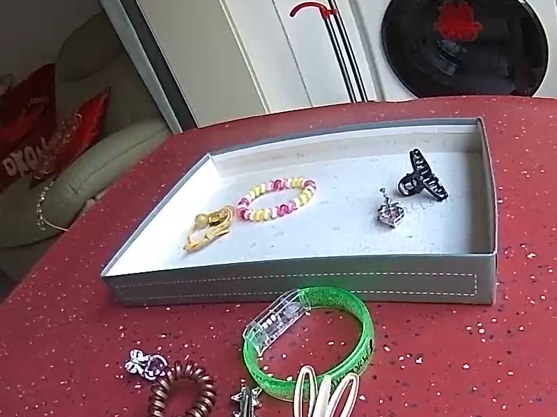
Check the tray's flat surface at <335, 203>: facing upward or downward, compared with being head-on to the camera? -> up
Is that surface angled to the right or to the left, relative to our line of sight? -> left
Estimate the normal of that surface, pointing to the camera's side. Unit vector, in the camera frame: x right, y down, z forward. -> x=-0.32, y=-0.82, z=-0.47
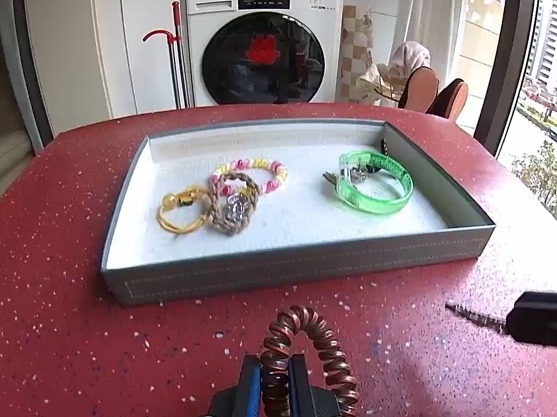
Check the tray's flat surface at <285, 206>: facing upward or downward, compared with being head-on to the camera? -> up
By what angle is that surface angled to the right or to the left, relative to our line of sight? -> right by 3 degrees
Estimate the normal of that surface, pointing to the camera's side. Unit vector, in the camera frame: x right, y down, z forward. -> x=0.01, y=-0.80, z=-0.60
